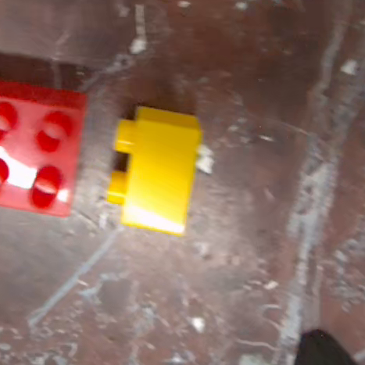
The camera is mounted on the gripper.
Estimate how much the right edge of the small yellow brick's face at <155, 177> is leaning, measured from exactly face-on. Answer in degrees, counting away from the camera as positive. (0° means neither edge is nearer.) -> 0
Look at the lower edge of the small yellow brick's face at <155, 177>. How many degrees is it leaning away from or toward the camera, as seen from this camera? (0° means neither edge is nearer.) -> 22° away from the camera
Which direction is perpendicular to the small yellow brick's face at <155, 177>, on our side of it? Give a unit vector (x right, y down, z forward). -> x=0.05, y=0.38, z=-0.92
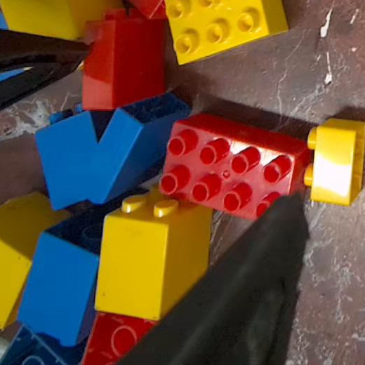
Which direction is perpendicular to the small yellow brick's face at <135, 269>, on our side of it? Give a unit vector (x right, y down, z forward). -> x=-0.57, y=0.28, z=-0.77
